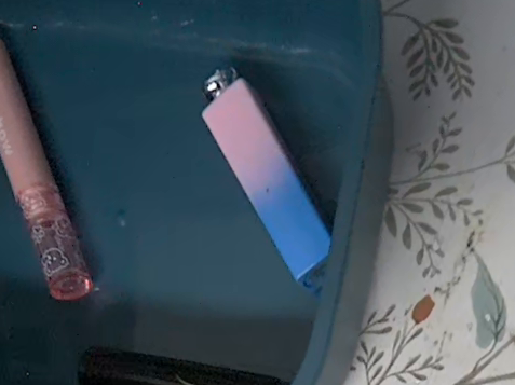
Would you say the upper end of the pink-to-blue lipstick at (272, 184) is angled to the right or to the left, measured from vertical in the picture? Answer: To the left.
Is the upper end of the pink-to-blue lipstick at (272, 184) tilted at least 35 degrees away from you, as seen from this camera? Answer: No.
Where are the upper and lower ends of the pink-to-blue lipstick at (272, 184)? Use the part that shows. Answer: (212, 75) and (325, 282)
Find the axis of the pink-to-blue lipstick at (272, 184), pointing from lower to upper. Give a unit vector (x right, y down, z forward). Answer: x=-0.48, y=-0.79, z=0.39
